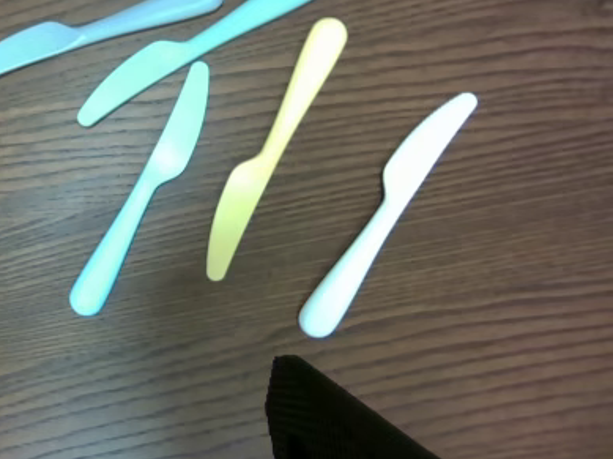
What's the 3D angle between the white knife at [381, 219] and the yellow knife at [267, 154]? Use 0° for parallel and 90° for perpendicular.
2°
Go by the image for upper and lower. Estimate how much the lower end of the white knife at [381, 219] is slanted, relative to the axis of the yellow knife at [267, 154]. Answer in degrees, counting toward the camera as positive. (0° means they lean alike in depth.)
2
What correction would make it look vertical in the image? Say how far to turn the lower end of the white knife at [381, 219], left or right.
Turn it right by 31°
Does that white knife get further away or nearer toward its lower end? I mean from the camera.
Nearer
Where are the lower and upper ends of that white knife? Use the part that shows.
[311, 336] and [457, 89]
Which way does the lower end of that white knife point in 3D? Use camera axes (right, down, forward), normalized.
[-0.49, 0.87, -0.10]
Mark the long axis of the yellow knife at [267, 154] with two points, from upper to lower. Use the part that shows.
[340, 21] and [201, 273]
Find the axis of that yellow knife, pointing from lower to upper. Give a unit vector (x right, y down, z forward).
[0.47, -0.88, 0.07]
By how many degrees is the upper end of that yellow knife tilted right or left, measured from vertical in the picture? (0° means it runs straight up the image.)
Right by 29°
